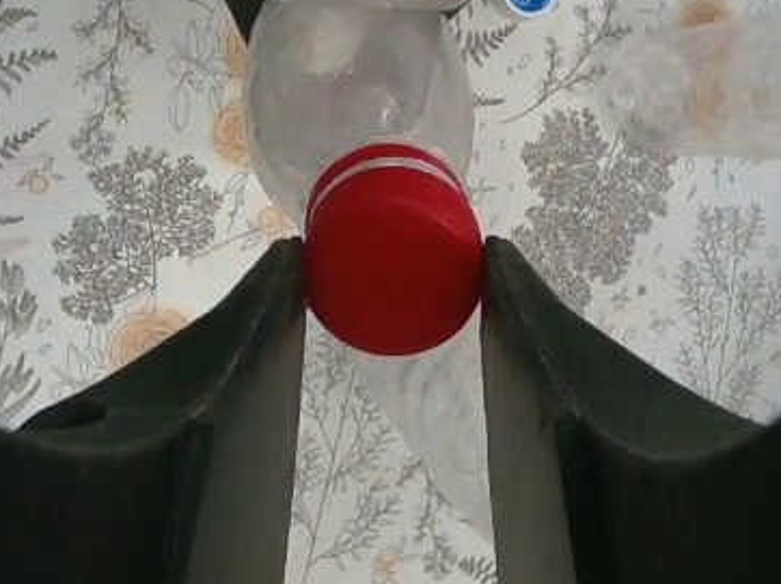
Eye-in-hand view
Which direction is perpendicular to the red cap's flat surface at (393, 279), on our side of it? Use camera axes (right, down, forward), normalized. x=0.04, y=0.49, z=-0.87
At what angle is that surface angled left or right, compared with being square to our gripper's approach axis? 4 deg right
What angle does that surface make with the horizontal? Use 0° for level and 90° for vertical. 23 deg
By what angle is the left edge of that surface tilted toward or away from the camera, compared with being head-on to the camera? 3 deg toward
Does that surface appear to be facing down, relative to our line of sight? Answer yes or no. Yes
